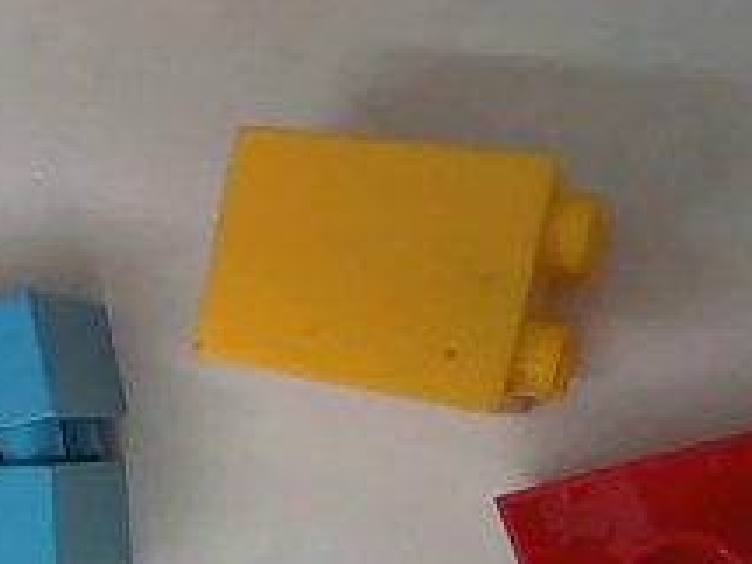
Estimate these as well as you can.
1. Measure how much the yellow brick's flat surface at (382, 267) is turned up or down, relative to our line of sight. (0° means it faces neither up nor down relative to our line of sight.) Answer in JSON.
{"direction": "up", "degrees": 7}
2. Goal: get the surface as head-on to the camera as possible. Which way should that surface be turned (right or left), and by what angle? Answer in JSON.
{"turn": "right", "degrees": 10}
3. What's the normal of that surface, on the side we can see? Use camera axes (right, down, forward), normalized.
x=-0.17, y=-0.11, z=-0.98
